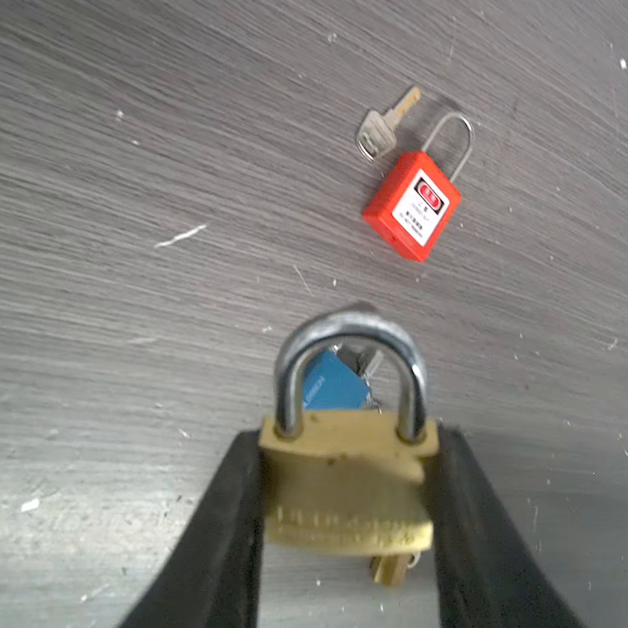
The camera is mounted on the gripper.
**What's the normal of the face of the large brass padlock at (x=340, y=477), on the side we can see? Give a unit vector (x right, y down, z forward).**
[-0.13, 0.42, -0.90]

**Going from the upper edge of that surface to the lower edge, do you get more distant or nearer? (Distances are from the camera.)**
more distant

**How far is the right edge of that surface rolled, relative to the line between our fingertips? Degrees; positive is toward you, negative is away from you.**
4

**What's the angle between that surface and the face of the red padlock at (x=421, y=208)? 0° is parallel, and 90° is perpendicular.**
33 degrees

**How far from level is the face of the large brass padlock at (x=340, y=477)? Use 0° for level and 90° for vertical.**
34 degrees

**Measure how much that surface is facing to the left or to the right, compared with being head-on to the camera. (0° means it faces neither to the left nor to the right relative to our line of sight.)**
5 degrees left

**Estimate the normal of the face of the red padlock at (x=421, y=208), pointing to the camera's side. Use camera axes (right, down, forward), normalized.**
[0.41, 0.22, -0.89]

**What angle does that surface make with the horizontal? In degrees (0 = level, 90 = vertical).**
1 degree

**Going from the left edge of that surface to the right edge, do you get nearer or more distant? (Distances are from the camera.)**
more distant

